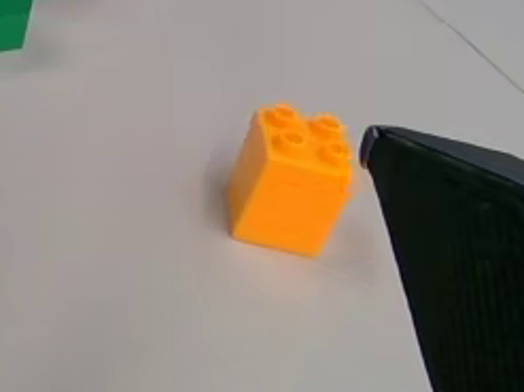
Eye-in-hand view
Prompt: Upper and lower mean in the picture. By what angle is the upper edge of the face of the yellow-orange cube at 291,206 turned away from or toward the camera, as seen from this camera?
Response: Toward the camera by 39 degrees

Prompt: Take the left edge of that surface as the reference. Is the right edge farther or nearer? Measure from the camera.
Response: Farther

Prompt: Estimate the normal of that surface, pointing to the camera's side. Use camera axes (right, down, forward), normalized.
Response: (0.09, 0.62, -0.78)

